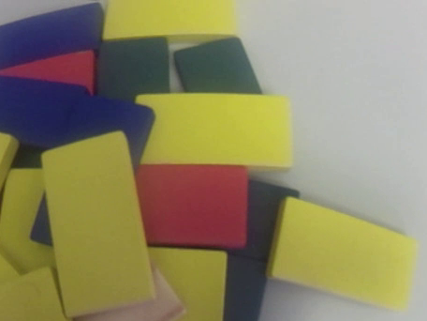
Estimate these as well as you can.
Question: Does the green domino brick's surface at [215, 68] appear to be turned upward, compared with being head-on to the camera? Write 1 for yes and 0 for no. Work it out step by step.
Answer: Normal (right, down, forward): (-0.03, -0.36, -0.93)
Result: 1

